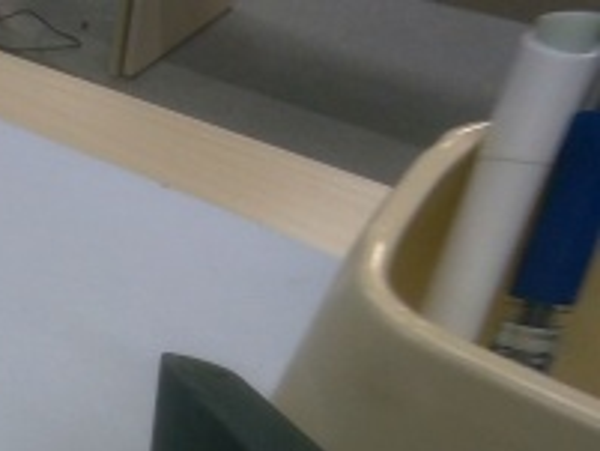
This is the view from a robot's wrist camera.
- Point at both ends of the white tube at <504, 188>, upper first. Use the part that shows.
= <572, 12> and <450, 335>
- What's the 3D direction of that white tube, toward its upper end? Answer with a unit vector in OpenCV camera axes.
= (0.20, -0.98, -0.06)
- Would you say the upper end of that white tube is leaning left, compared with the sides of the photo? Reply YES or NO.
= NO
